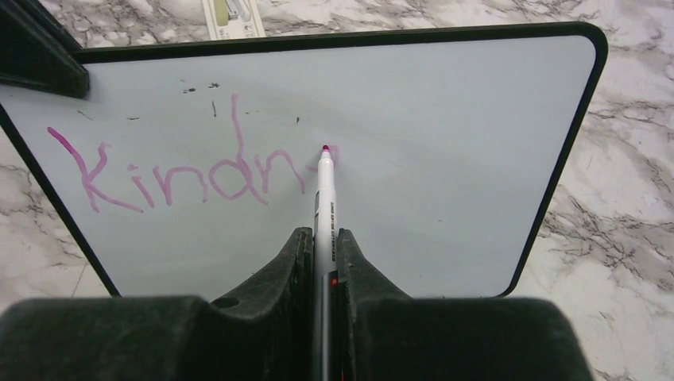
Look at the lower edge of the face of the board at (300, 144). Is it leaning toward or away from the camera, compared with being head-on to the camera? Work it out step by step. Normal (right, down, forward): [0.08, 0.57, -0.82]
Result: Away from the camera
